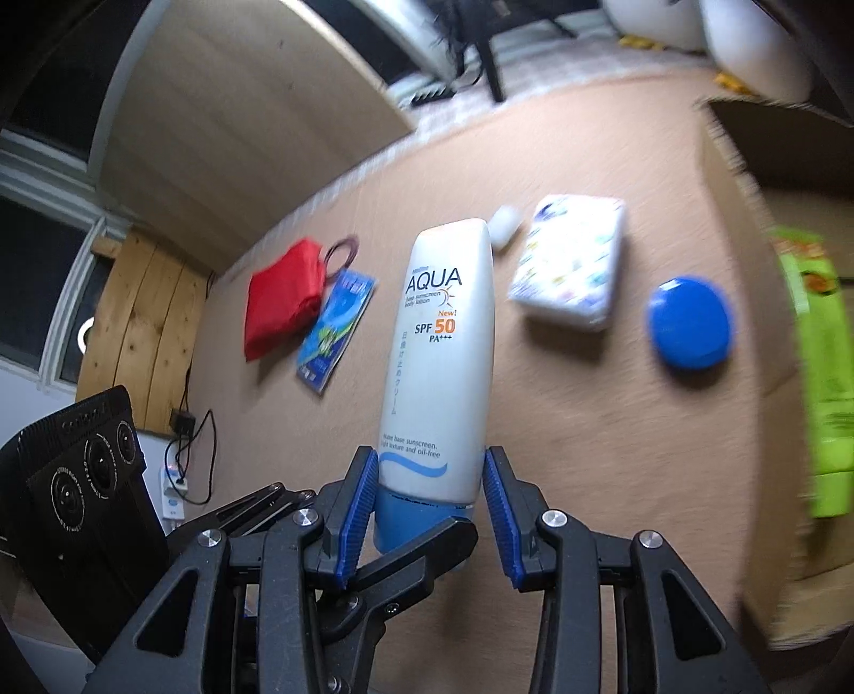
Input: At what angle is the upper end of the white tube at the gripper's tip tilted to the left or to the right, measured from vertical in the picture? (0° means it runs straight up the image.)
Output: 6° right.
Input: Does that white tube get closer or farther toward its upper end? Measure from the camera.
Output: Farther.
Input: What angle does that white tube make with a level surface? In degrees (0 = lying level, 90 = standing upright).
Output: 2°.
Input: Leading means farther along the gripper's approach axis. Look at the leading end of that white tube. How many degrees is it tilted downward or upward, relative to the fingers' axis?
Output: 66° up.
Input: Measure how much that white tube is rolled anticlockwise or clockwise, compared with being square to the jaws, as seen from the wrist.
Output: 7° clockwise.
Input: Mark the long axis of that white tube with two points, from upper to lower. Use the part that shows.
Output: (455, 216) and (416, 556)
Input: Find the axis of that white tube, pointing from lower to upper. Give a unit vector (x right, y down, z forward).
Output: (0.12, -0.97, 0.23)
